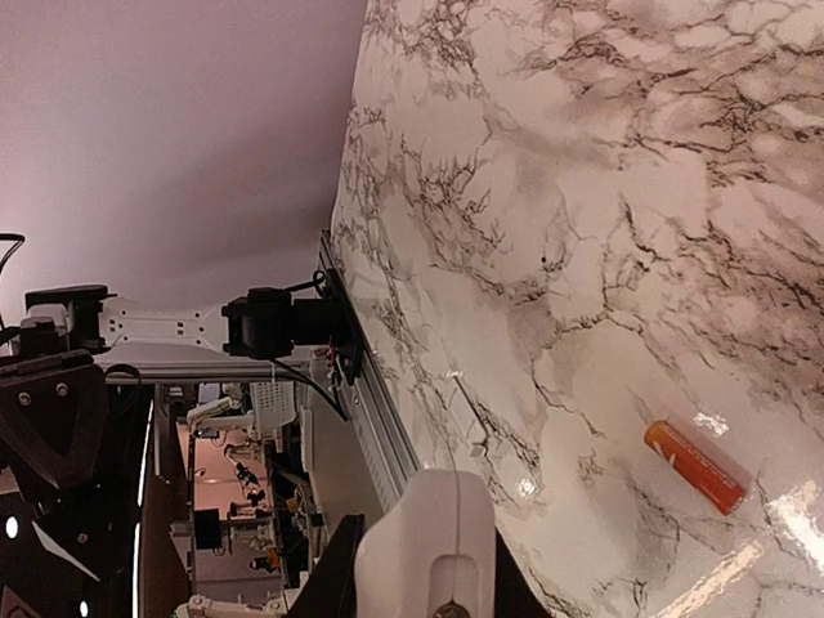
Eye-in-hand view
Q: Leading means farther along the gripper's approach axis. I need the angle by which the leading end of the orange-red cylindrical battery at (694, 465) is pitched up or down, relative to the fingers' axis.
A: 0 degrees
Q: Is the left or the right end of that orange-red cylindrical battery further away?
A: Left
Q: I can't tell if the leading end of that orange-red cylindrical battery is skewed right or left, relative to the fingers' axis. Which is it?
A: Left
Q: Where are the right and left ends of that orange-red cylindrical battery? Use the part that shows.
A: (738, 504) and (649, 427)
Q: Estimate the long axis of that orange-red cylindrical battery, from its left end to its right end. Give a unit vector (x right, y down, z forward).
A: x=0.37, y=0.41, z=-0.83
